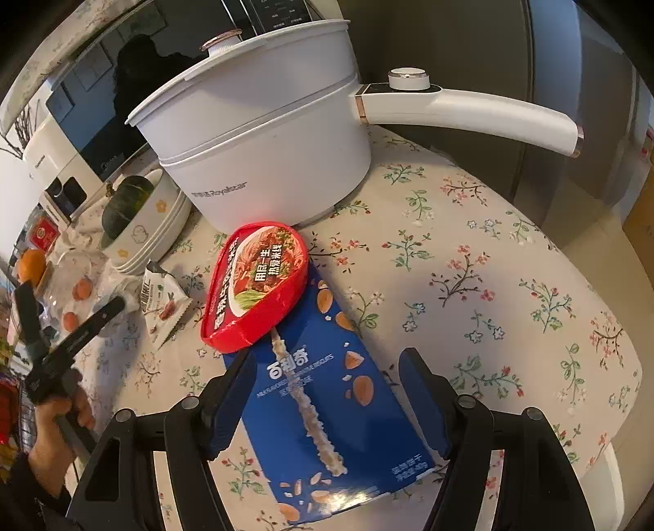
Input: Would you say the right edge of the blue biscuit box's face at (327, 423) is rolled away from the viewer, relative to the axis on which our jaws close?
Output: No.
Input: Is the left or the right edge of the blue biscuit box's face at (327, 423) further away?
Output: The left edge.
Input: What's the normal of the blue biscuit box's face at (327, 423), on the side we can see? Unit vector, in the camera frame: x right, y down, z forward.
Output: [-0.29, -0.57, -0.77]
